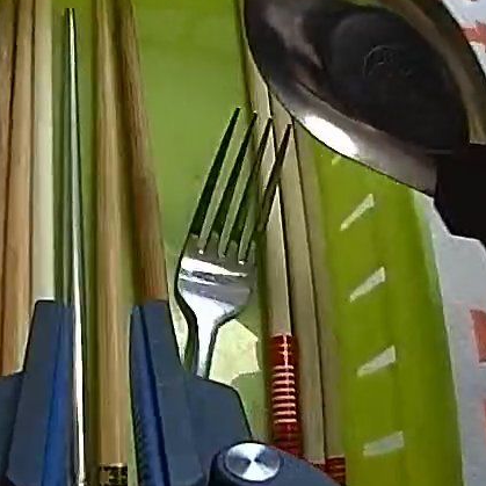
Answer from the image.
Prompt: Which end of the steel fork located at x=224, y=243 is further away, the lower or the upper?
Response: the upper end

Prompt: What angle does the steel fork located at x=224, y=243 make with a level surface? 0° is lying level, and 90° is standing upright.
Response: 4 degrees

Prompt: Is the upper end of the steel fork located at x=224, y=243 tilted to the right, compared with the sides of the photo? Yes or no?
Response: yes

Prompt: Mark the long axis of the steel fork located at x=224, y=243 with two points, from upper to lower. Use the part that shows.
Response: x=254, y=111 and x=189, y=373

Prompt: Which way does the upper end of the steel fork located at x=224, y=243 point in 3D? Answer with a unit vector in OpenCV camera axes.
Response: [0.19, -0.84, 0.51]

